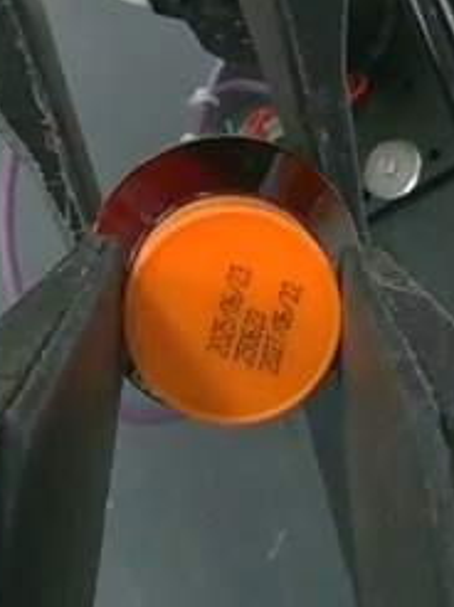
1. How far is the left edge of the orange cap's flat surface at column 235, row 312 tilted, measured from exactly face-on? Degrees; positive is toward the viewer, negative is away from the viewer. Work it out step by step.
Normal (right, down, forward): x=-0.02, y=0.18, z=-0.98
Result: -1
